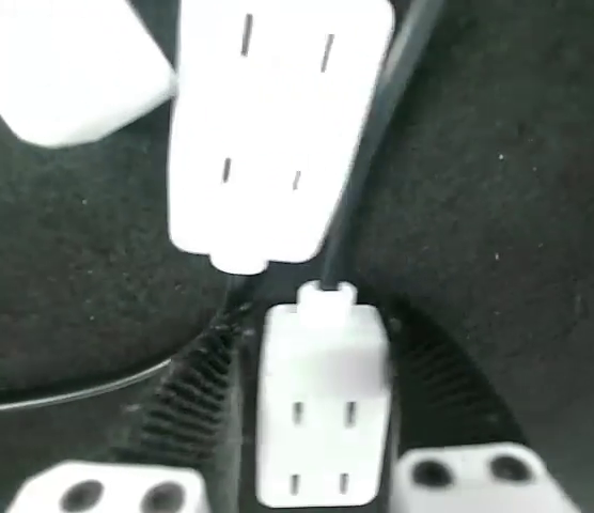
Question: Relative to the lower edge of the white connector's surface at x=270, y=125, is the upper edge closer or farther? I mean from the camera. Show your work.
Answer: Normal (right, down, forward): (0.06, 0.54, -0.84)
Result: Closer

